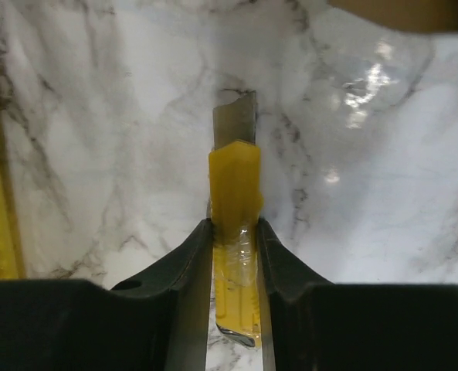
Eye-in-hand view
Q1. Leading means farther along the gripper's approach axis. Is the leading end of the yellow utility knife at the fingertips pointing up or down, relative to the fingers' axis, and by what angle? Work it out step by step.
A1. Ends: upper [234, 92]; lower [234, 347]
Axis, lower to upper (right, down, forward): [-0.01, -0.93, -0.37]
Fingers: [0.04, -0.76, 0.65]
Result: 62 deg up

